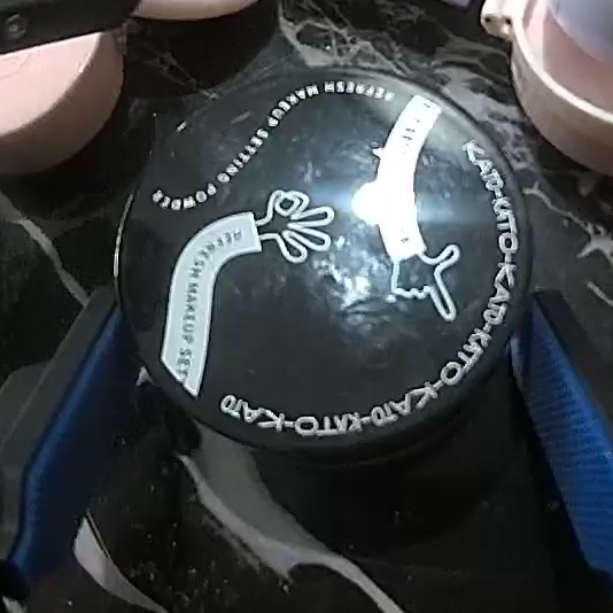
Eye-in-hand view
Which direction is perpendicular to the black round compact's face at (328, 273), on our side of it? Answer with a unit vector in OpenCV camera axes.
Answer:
[-0.15, -0.31, -0.94]
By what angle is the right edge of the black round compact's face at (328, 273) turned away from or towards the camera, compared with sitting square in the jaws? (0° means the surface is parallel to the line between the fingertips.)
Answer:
Towards by 7°.
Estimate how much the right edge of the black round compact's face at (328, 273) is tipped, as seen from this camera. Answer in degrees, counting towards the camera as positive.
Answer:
7
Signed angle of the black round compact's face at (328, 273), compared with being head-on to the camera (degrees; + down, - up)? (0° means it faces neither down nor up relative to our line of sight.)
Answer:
-21
